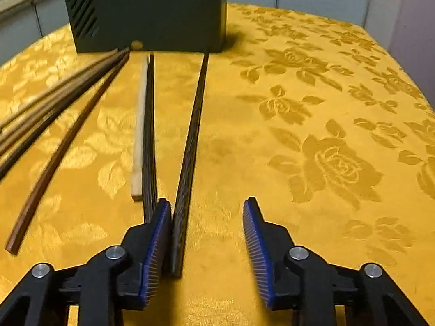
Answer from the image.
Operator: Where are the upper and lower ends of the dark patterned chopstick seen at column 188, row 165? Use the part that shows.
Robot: column 206, row 53 and column 172, row 277
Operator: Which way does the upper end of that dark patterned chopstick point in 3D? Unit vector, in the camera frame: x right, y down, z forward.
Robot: [0.03, -0.72, 0.69]
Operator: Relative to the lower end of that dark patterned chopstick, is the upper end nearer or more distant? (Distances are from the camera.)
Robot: more distant
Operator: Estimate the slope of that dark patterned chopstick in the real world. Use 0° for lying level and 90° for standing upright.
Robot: 1 degree
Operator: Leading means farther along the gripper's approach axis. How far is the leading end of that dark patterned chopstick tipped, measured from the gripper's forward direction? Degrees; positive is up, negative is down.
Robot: 28
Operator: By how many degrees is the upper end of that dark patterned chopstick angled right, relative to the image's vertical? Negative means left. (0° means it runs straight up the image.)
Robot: 8
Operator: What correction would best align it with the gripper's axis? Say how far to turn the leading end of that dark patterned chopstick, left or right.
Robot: turn it left by 4 degrees
